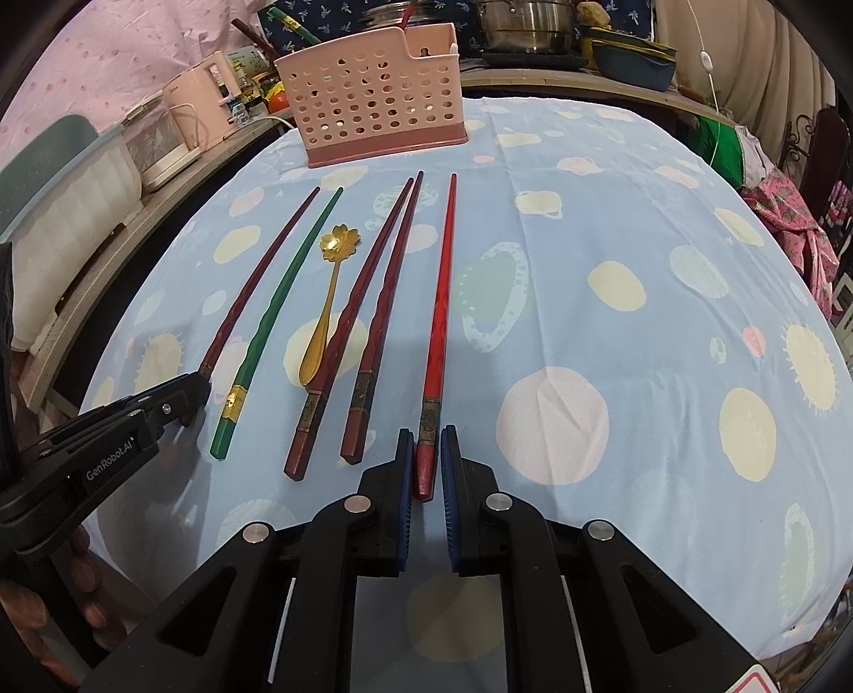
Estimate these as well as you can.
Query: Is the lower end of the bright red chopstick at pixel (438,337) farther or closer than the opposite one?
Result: Closer.
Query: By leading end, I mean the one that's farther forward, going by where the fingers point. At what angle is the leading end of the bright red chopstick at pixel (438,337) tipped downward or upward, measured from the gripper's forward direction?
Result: 42 degrees upward.
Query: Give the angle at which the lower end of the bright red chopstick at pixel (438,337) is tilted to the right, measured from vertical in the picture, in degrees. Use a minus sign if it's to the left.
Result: -6
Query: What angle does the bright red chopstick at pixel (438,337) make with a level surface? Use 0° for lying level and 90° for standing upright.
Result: 0 degrees.
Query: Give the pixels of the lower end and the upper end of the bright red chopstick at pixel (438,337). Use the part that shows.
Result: (420,501) and (454,173)
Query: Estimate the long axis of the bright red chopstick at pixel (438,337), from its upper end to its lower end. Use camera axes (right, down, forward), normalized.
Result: (-0.10, 0.81, -0.57)
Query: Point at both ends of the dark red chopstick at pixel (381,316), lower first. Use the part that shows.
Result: (348,463) and (421,171)
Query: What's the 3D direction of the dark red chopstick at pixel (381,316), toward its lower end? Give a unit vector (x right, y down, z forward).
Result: (-0.11, 0.81, -0.57)
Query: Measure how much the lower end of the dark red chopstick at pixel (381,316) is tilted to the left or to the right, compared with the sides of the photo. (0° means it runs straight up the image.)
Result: 14 degrees to the left.
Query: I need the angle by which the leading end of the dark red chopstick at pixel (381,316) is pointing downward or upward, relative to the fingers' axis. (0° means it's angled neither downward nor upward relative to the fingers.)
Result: 42 degrees upward.
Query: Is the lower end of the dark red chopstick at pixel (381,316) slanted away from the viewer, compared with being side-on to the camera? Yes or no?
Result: No.
